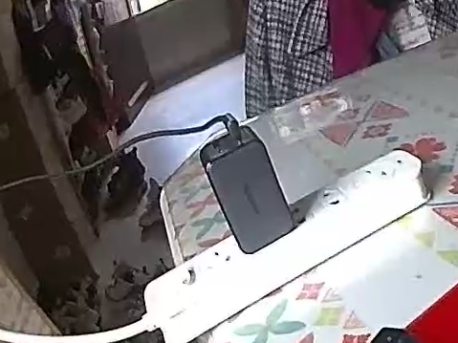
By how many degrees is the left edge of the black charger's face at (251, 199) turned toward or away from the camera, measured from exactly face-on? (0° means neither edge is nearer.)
14 deg toward
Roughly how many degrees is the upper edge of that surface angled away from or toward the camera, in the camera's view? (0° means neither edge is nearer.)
18 deg toward
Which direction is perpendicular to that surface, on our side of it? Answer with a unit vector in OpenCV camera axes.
(0.19, 0.26, -0.95)
